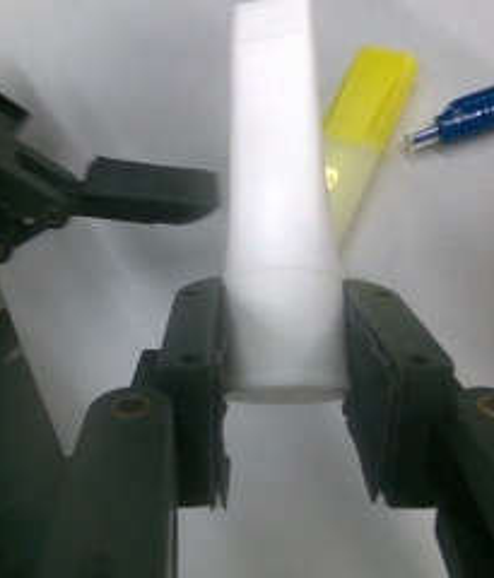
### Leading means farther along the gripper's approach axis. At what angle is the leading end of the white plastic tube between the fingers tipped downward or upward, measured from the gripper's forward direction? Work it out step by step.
Ends: upper column 268, row 0; lower column 287, row 402
Axis, lower to upper (right, down, forward): x=-0.02, y=-0.95, z=0.31
Fingers: x=-0.03, y=-0.31, z=0.95
Result: 54° up.

